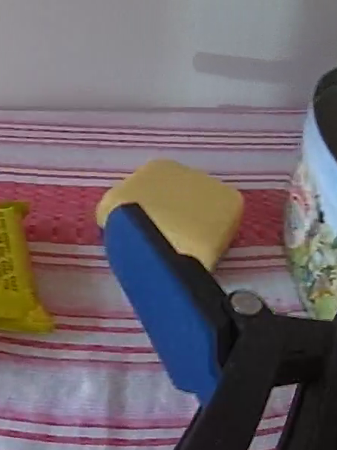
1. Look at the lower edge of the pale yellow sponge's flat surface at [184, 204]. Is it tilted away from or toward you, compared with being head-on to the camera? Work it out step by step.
Normal (right, down, forward): [0.17, -0.71, -0.68]
Result: Toward
